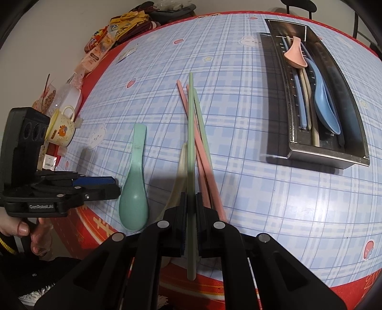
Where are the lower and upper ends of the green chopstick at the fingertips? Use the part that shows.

(191, 280) and (190, 91)

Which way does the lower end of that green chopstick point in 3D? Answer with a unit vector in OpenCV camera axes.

[0.01, 0.88, -0.48]

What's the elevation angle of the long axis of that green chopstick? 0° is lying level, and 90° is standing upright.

7 degrees.

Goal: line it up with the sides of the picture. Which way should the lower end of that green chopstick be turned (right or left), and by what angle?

0 degrees.

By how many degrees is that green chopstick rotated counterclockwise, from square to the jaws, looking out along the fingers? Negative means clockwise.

0

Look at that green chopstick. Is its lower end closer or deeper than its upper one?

Closer.

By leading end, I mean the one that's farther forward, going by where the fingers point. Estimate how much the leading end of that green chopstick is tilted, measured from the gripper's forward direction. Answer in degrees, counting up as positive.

48

